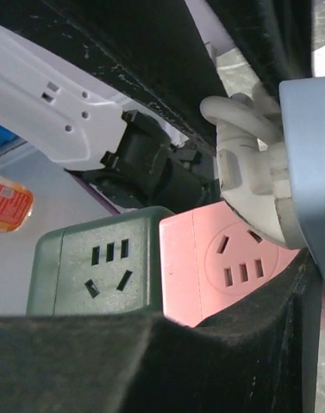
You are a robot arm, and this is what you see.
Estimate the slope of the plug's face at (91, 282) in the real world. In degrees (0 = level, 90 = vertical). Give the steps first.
Normal (right, down, forward): (-0.53, -0.31, -0.79)
Up: (-0.70, -0.39, -0.60)
Result: 15 degrees
